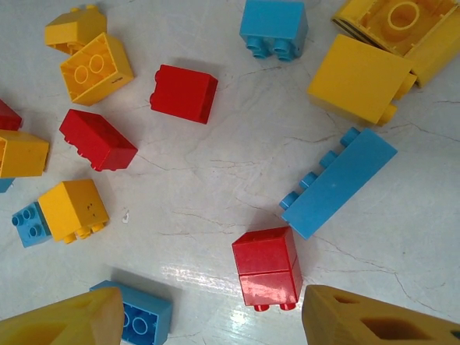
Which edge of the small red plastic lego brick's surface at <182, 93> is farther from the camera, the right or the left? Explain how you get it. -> Normal (right, down, forward): (-0.31, 0.04, -0.95)
Result: The left edge.
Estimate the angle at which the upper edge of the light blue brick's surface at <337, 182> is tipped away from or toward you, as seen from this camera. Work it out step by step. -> Normal (right, down, forward): (-0.30, 0.04, -0.95)
Result: Toward me by 4 deg.
